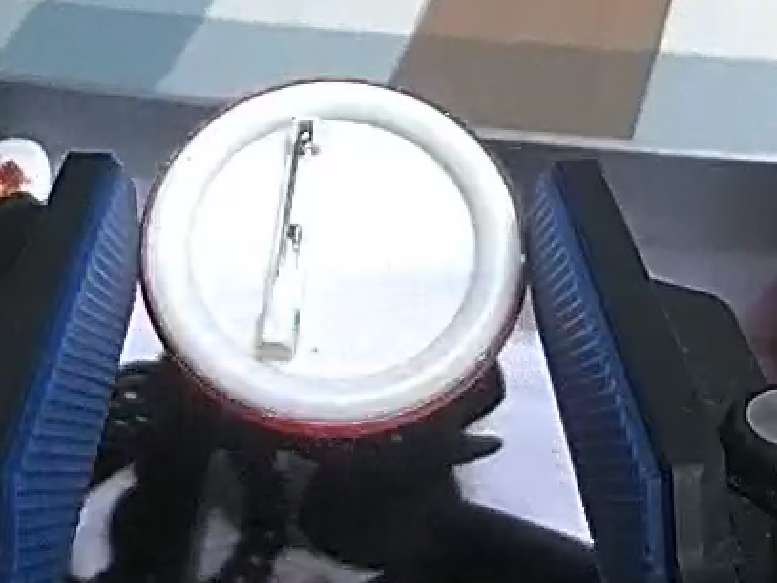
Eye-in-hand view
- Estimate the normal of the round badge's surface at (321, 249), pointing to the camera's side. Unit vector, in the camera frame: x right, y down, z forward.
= [-0.05, -0.31, -0.95]
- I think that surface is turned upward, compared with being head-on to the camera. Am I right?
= yes
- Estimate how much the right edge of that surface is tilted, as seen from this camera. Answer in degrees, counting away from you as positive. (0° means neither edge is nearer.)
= -6
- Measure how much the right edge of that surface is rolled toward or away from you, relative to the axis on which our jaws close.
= 5° toward
